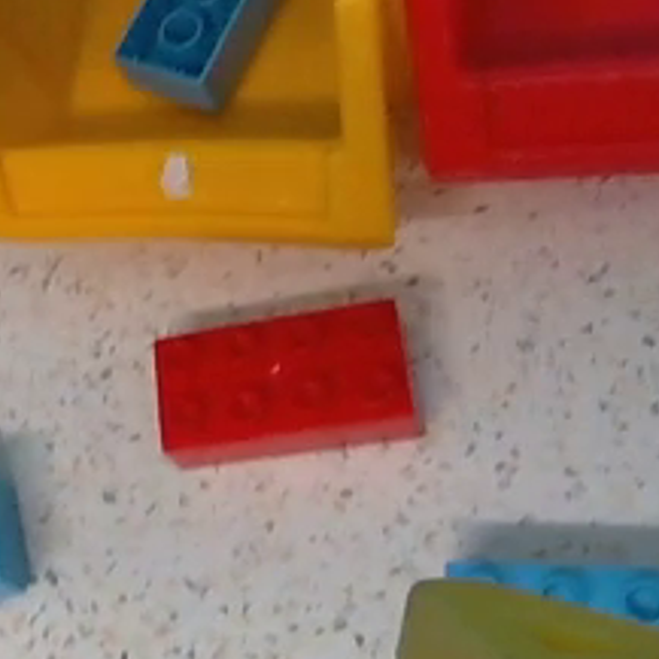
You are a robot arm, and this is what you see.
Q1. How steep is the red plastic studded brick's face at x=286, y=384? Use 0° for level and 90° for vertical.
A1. 2 degrees

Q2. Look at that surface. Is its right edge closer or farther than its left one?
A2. closer

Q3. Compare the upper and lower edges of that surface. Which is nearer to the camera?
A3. the lower edge

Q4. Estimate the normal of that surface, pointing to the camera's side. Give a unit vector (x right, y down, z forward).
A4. [-0.18, -0.29, -0.94]

